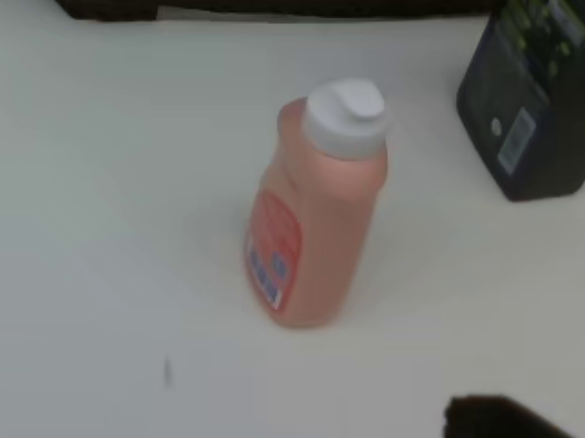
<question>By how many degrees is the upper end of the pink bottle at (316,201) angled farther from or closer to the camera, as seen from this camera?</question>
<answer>43° closer</answer>
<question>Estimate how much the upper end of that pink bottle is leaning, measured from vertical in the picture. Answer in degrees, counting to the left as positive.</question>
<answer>-13</answer>
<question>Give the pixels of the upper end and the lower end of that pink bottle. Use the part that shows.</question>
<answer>(346,75) and (287,326)</answer>
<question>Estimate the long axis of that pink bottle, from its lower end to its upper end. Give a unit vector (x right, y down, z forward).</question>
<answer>[0.16, -0.71, -0.68]</answer>
